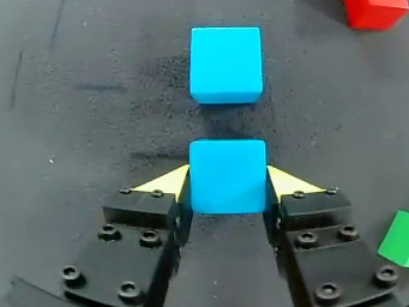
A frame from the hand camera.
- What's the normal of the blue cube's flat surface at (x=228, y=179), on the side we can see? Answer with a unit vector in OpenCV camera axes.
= (-0.06, 0.09, -0.99)
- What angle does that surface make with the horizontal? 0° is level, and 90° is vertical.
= 3 degrees.
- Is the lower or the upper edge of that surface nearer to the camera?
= Upper.
